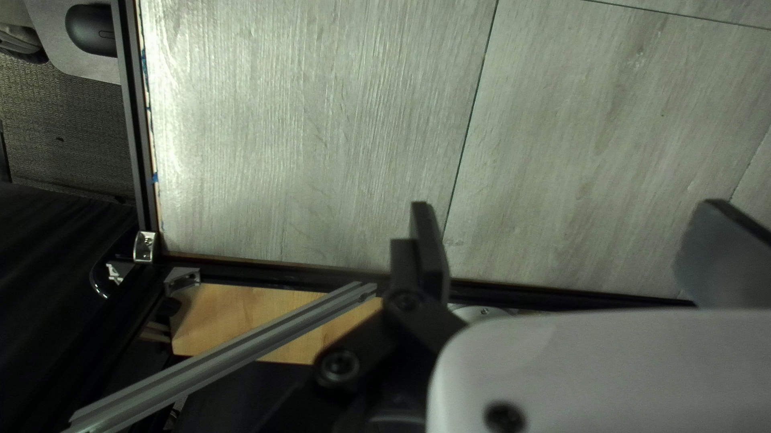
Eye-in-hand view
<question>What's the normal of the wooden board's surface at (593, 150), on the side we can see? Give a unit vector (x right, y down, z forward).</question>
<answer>(0.04, 0.46, -0.89)</answer>
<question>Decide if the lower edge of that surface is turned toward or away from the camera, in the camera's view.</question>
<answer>away</answer>
